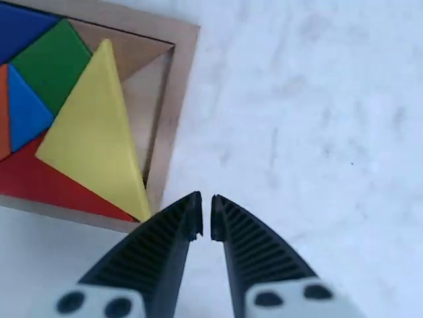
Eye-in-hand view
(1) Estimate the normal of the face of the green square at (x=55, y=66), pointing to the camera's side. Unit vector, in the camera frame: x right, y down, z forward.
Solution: (-0.08, 0.39, -0.91)
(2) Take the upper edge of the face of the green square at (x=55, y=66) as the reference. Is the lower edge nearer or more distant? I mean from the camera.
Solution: More distant.
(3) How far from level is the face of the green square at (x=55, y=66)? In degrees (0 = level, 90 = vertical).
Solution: 2 degrees.
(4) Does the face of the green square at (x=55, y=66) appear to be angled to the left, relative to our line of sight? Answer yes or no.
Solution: Yes.
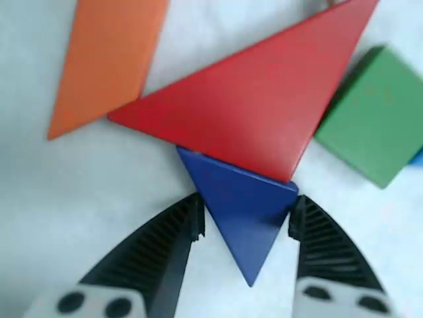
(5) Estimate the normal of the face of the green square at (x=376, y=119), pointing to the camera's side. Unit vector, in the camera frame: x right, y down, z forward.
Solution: (0.00, 0.33, -0.94)
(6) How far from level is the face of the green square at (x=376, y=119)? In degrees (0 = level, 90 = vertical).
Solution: 1 degree.
